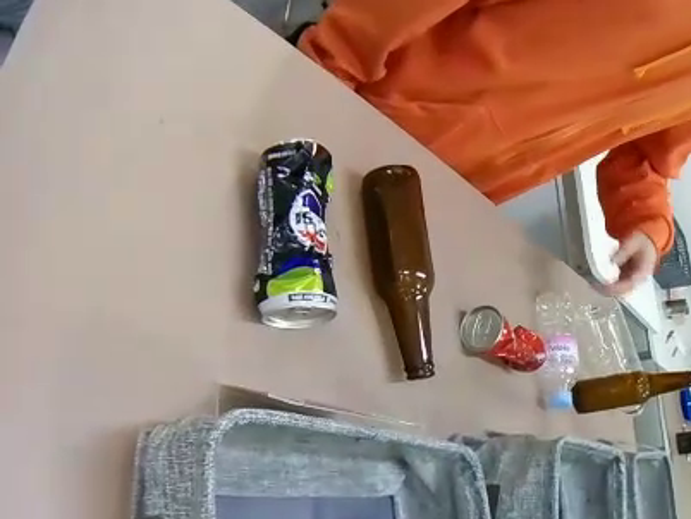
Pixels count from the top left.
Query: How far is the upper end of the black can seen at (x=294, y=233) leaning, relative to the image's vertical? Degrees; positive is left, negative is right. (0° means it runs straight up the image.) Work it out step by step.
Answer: Ends: upper (x=297, y=140); lower (x=294, y=328)
Result: -1
